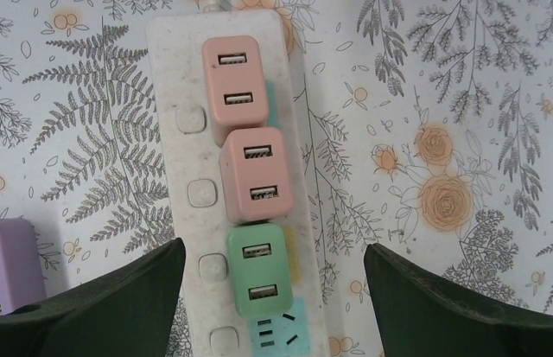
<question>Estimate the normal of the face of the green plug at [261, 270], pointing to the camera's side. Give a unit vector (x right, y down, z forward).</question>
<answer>x=0.12, y=-0.11, z=-0.99</answer>
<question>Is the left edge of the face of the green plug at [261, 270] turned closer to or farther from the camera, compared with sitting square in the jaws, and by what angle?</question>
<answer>closer by 7 deg</answer>
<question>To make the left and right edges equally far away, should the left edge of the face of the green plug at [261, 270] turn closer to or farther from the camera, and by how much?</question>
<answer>turn it farther from the camera by 4 deg</answer>
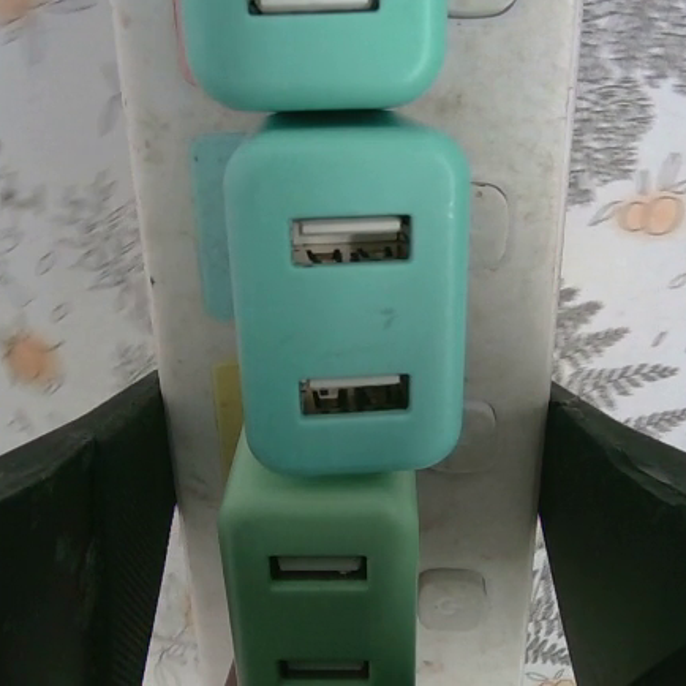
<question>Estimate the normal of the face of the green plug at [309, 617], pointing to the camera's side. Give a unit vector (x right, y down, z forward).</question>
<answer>x=-0.04, y=0.37, z=-0.93</answer>
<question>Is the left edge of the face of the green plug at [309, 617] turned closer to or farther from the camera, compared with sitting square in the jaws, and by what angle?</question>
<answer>0 deg</answer>
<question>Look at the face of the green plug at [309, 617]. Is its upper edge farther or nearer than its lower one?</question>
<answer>nearer</answer>
